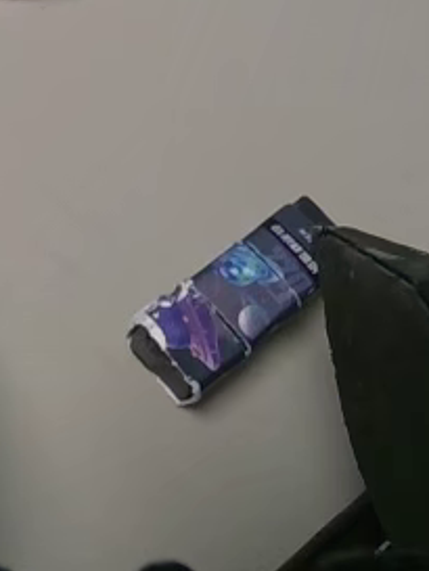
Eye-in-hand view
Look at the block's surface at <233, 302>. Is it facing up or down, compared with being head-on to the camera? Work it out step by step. Normal (right, down, forward): [0.29, -0.29, -0.91]
Result: Up.
